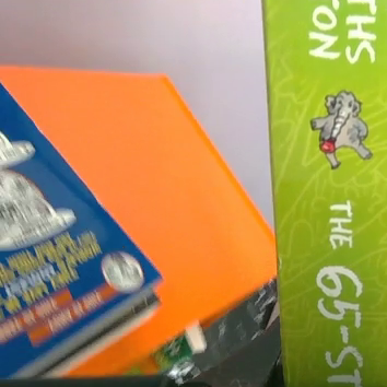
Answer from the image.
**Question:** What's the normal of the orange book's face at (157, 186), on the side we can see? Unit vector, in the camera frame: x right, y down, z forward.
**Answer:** [0.49, -0.56, -0.67]

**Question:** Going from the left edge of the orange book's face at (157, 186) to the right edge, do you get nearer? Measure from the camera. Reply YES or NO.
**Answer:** NO

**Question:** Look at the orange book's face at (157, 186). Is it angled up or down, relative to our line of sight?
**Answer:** Up

